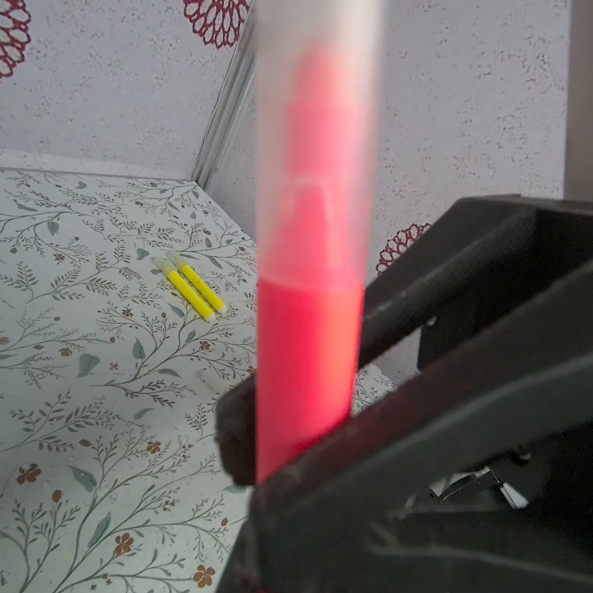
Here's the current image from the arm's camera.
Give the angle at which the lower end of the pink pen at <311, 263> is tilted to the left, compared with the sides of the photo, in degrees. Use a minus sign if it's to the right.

1

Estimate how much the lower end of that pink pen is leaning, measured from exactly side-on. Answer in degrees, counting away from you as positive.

11

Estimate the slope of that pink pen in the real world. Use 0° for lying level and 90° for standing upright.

55 degrees

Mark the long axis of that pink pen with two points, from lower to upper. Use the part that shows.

<307, 482> and <314, 0>

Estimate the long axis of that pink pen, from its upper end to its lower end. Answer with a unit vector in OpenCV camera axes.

(-0.01, 0.97, 0.23)

